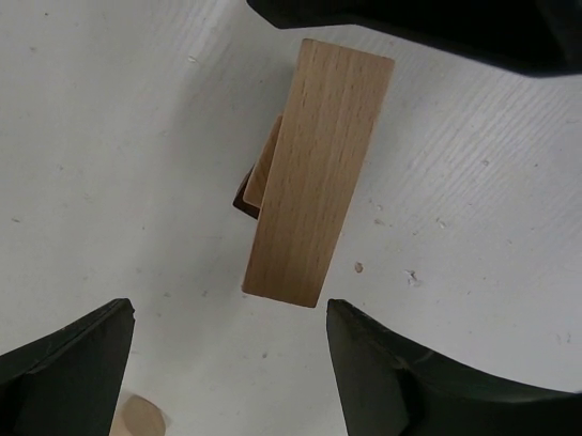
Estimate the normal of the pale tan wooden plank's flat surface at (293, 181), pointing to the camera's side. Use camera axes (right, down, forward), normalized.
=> x=0.04, y=0.29, z=-0.96
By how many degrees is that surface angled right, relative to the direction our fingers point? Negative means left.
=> -4
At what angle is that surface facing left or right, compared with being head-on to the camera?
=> 3 deg right
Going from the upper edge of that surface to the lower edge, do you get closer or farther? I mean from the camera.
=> farther
